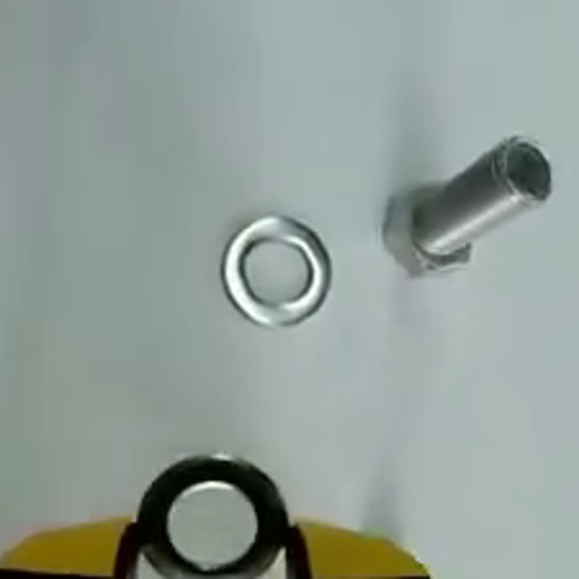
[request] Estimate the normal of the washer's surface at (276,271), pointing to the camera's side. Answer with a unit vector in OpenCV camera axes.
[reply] (0.20, -0.15, -0.97)
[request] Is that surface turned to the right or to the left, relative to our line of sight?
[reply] To the right
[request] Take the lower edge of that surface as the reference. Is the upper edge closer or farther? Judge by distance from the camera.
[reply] Farther
